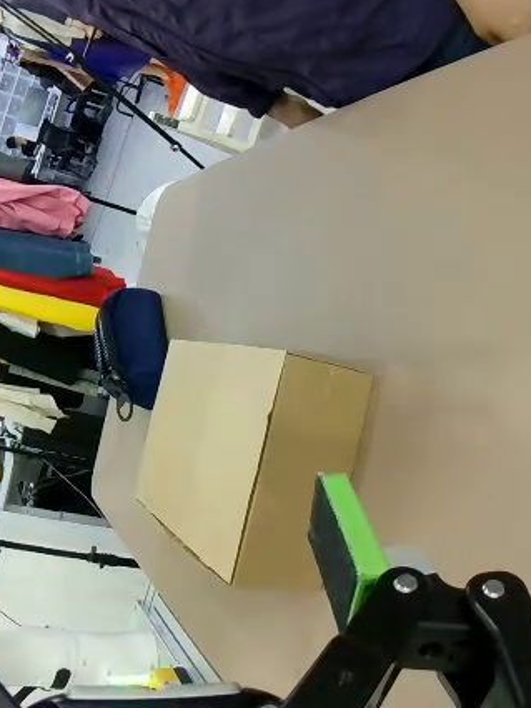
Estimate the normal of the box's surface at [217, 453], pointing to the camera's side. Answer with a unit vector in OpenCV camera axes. x=-0.85, y=-0.21, z=-0.49
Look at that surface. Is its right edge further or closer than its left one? closer
